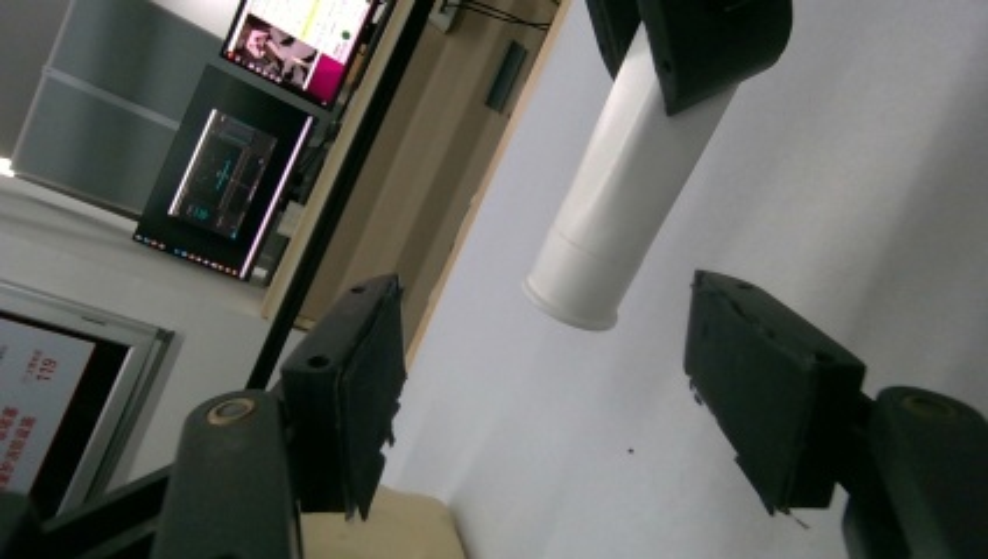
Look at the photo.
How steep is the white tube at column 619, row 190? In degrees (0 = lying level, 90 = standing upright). 10 degrees
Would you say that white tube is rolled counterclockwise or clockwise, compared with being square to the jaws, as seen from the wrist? clockwise
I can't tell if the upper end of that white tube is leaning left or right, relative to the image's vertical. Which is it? right
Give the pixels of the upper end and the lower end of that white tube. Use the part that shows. column 687, row 43 and column 559, row 320
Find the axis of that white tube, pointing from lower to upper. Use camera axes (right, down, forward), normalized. [0.34, -0.87, -0.35]
